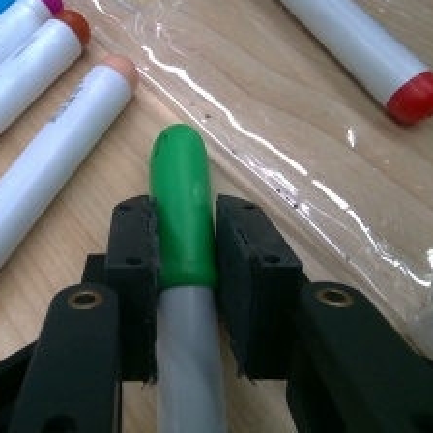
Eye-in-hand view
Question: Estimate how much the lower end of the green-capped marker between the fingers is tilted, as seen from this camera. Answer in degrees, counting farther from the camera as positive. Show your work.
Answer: Ends: lower (188,288); upper (178,124)
Axis, upper to lower (right, down, forward): (0.09, 0.88, -0.46)
Result: -31

